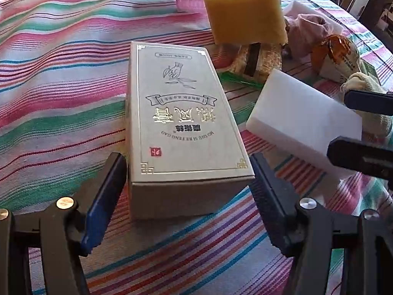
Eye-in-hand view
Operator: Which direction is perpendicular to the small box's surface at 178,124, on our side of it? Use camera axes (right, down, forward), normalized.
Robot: x=0.22, y=-0.51, z=-0.83
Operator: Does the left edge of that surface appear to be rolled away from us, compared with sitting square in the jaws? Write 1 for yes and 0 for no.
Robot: 0
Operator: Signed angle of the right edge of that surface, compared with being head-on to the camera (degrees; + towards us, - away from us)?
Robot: -12
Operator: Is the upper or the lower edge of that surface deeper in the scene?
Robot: The upper edge
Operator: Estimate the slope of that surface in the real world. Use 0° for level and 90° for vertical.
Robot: 2 degrees
